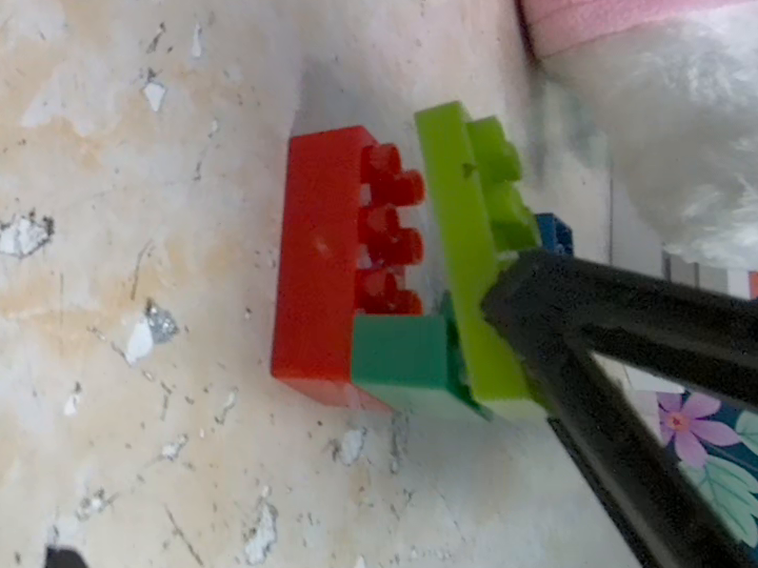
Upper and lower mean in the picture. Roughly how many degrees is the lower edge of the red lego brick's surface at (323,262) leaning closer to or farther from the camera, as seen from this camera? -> 18° closer
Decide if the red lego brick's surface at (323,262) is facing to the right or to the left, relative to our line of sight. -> left
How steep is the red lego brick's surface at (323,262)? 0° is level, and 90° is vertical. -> 89°
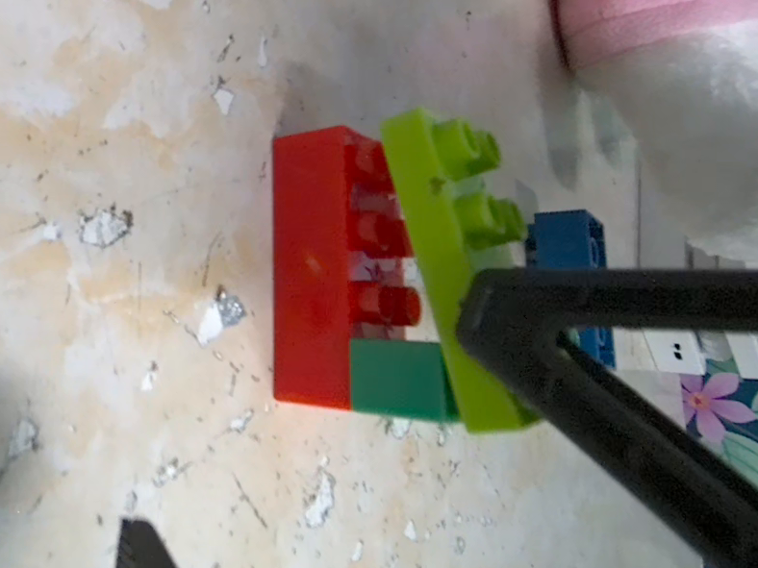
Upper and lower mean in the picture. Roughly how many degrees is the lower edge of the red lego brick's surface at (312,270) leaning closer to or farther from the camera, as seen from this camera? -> 7° closer
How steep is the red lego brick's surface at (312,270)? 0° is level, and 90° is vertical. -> 90°
